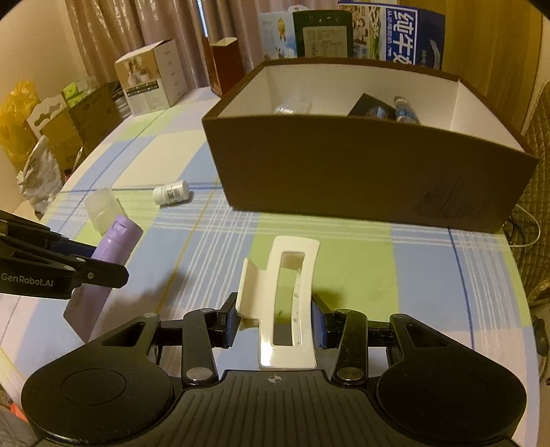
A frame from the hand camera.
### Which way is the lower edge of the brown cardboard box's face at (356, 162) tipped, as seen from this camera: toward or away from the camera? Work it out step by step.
Normal (right, down, forward): [-0.21, 0.75, -0.63]
Result: Away

